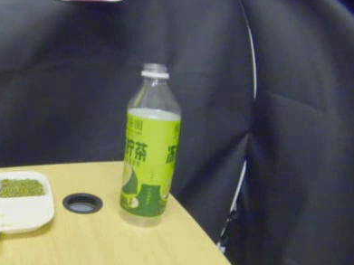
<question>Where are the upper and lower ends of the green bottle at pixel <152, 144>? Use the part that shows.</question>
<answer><156, 63> and <138, 224></answer>
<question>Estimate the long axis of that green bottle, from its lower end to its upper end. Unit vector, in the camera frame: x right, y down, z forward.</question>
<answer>x=0.15, y=-0.99, z=-0.07</answer>
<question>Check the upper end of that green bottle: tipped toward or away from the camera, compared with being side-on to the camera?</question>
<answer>toward</answer>
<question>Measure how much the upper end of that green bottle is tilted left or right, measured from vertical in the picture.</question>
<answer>6 degrees right</answer>
